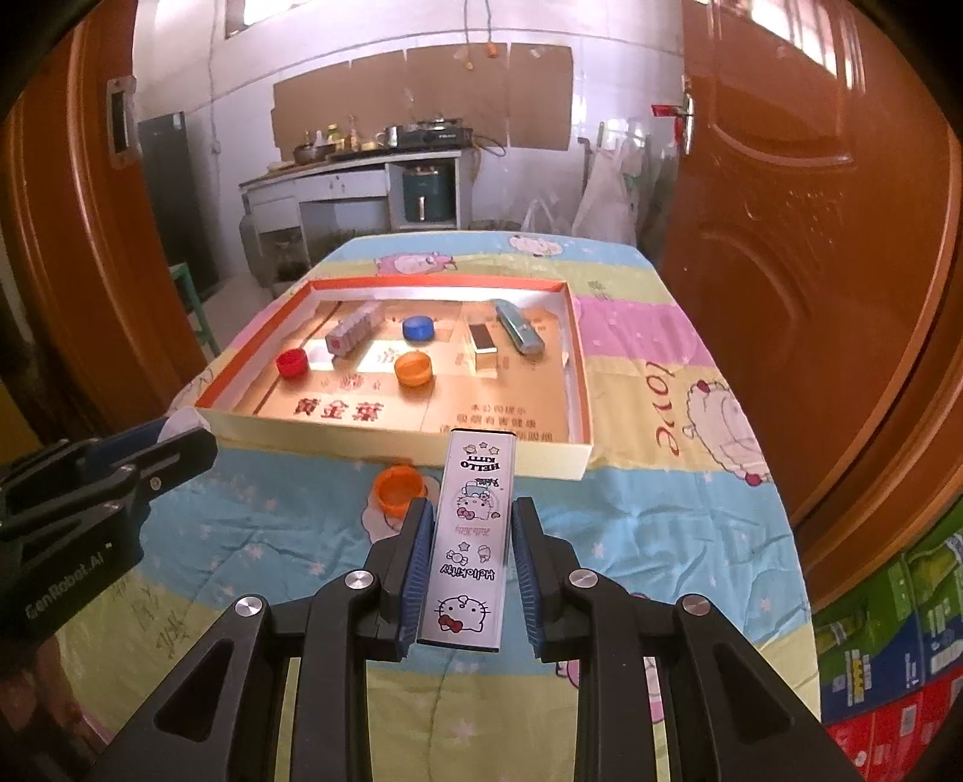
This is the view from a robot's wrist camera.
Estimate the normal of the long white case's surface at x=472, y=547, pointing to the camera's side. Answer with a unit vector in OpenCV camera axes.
(-0.01, -0.64, -0.77)
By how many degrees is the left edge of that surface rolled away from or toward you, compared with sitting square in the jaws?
1 degree away from me.
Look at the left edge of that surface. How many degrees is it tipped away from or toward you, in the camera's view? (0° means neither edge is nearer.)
2 degrees away from me.
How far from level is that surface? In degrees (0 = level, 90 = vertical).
9 degrees.
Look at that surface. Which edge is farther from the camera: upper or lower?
The upper edge.
